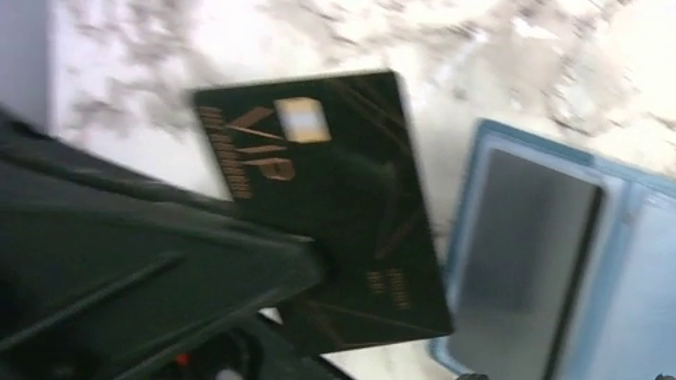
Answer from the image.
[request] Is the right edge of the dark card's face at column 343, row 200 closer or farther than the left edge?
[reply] closer
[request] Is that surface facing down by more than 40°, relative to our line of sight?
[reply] no
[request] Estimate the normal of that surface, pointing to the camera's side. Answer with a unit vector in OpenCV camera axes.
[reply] [-0.14, 0.35, -0.93]
